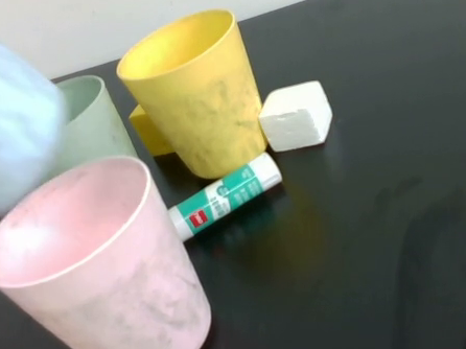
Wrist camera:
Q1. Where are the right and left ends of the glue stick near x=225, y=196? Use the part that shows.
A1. x=276, y=165 and x=173, y=226

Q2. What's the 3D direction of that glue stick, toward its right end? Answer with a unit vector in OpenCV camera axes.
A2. [0.86, -0.51, 0.06]

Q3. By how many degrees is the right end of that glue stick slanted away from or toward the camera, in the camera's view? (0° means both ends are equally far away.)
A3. away from the camera by 2 degrees

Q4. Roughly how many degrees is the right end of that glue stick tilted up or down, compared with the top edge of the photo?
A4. up by 31 degrees

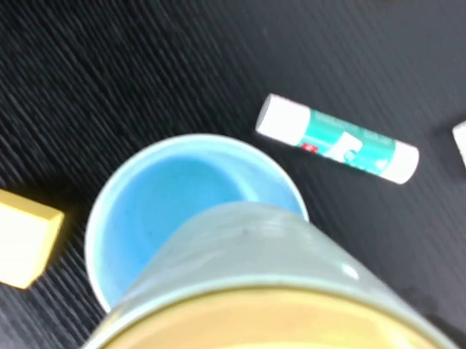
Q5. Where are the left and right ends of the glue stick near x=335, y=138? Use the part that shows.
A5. x=261, y=108 and x=415, y=170

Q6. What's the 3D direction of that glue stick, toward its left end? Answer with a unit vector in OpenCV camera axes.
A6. [-0.91, -0.35, -0.22]

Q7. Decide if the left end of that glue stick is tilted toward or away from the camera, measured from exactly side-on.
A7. toward the camera

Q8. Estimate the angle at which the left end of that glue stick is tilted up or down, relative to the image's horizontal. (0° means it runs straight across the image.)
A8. up by 22 degrees

